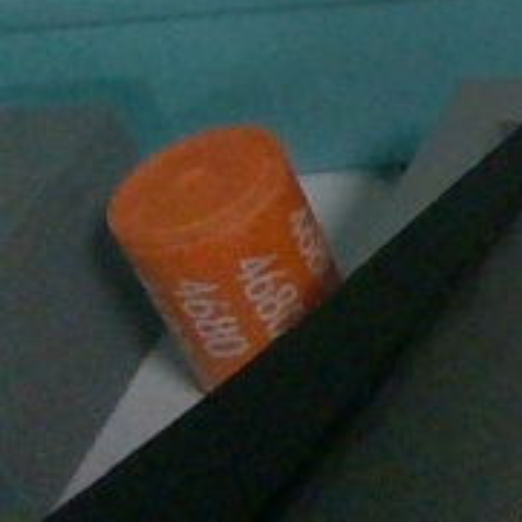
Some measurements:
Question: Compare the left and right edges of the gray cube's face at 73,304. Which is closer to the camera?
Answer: the left edge

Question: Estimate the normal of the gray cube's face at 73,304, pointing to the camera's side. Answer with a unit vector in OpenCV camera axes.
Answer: (0.87, 0.05, -0.49)

